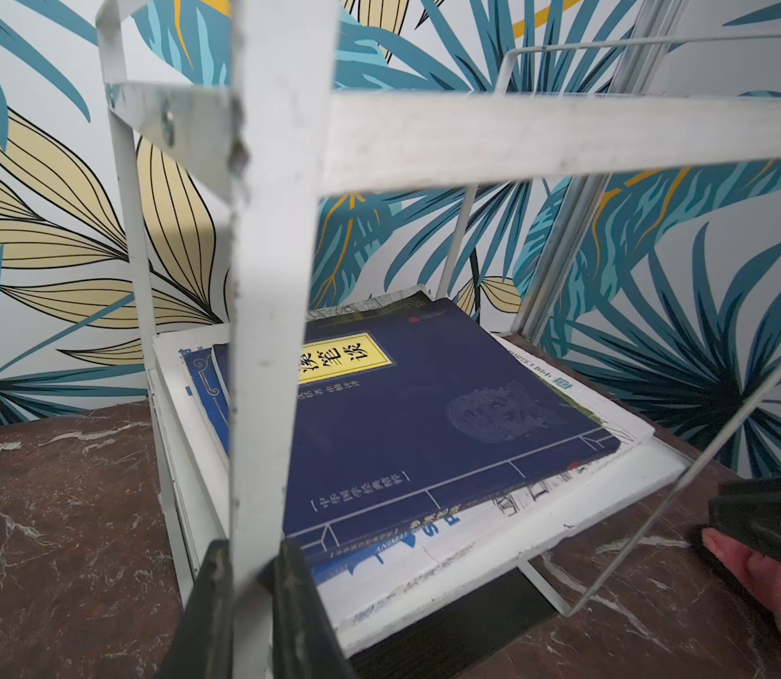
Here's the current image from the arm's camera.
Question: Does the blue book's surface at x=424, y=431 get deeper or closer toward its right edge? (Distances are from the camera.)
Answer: deeper

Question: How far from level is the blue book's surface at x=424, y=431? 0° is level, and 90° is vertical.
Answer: 5 degrees

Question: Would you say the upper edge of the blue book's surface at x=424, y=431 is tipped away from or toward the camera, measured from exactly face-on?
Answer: away

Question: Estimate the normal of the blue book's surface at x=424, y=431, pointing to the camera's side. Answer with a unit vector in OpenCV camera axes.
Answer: [0.25, -0.79, -0.56]

